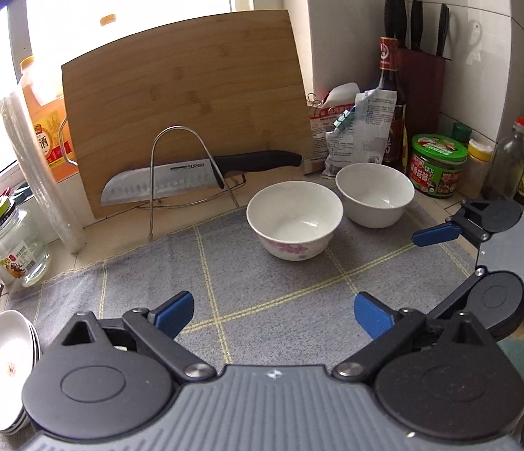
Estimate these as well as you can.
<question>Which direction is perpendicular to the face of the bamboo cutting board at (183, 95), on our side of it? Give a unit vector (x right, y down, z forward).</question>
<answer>x=0.26, y=0.33, z=-0.91</answer>
